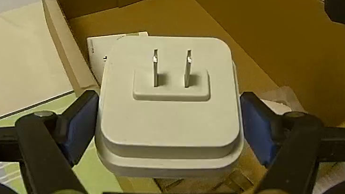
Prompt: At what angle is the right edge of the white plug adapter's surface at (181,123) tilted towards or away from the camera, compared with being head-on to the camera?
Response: 4° away from the camera

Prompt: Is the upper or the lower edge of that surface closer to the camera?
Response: the lower edge

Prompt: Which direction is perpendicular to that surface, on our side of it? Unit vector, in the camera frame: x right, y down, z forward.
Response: (0.03, -0.51, -0.86)

